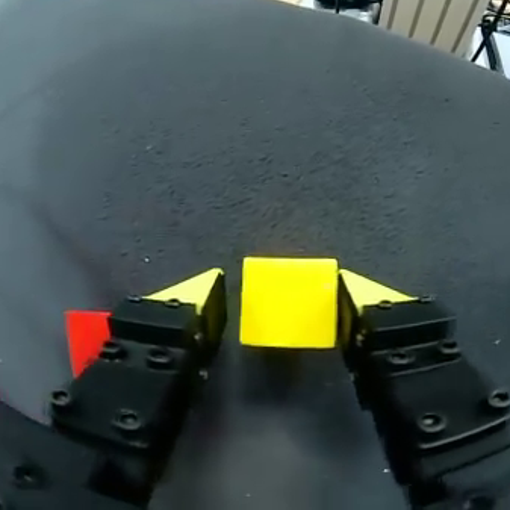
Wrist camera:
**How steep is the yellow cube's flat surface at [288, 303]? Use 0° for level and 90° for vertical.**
1 deg.

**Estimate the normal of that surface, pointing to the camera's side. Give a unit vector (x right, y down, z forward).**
(-0.14, -0.13, -0.98)

